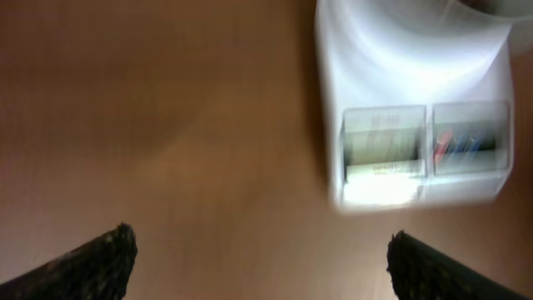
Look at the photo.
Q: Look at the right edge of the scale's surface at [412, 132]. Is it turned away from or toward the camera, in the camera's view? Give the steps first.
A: Normal (right, down, forward): [0.13, 0.03, -0.99]
Result: Away.
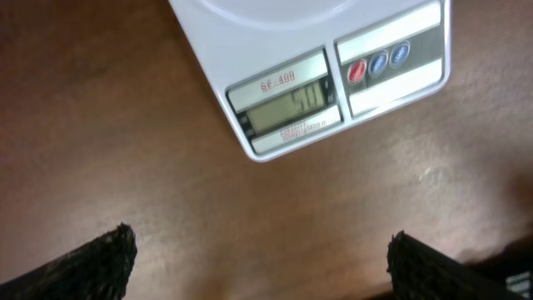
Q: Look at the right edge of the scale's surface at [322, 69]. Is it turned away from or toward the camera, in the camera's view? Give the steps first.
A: Normal (right, down, forward): [0.12, 0.50, -0.86]
Result: Away.
